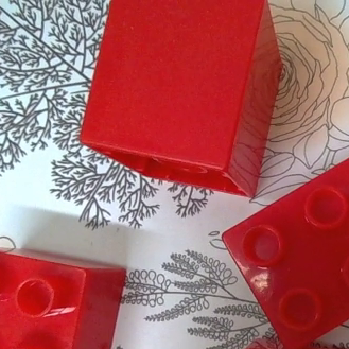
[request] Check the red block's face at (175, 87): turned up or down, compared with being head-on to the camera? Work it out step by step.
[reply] Normal (right, down, forward): x=-0.34, y=-0.21, z=-0.92
Result: up
